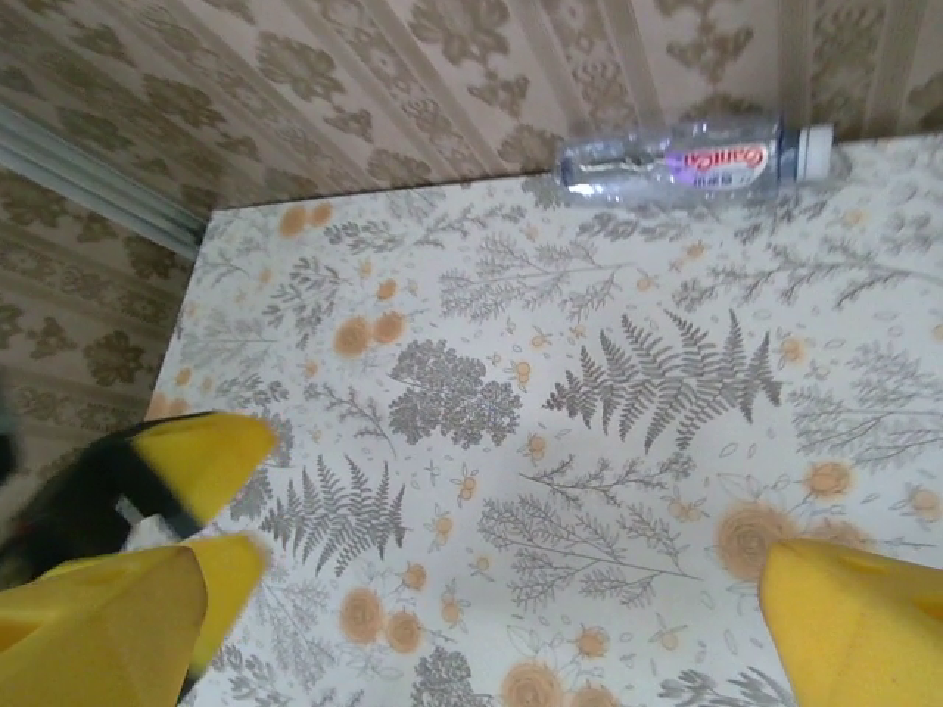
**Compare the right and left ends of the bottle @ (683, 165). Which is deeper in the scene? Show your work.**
Ends: right (830, 155); left (554, 174)
Axis, left to right (right, down, forward): [0.82, 0.10, -0.56]
Result: left

